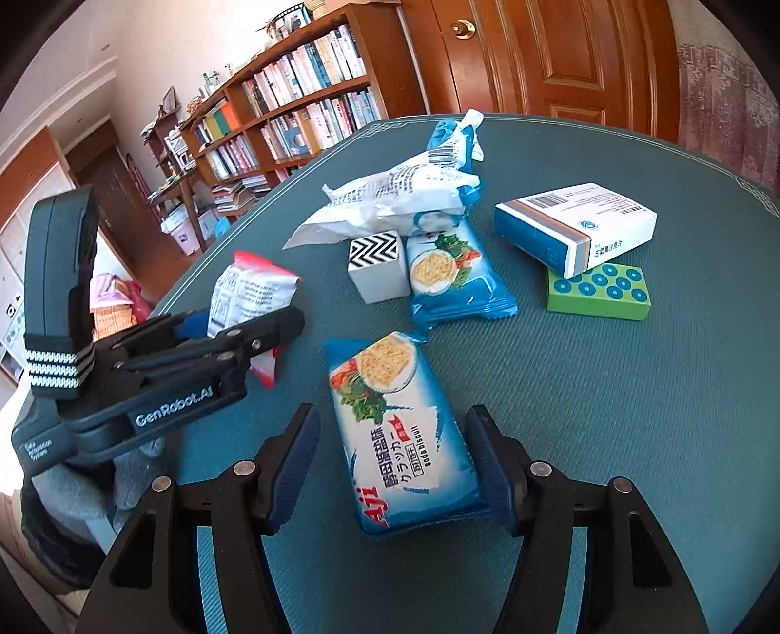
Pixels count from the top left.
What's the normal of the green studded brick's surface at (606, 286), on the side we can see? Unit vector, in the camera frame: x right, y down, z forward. x=-0.28, y=-0.63, z=-0.72
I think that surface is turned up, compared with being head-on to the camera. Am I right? yes
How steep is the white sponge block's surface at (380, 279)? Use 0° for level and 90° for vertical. 89°
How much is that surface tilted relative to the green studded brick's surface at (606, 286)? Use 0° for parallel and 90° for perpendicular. 89°
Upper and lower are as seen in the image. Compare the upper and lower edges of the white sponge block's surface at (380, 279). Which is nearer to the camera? upper
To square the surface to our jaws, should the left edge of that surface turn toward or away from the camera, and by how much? 0°
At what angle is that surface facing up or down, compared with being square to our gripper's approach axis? down by 37°
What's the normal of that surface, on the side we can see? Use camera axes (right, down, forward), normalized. x=-0.01, y=0.76, z=-0.65
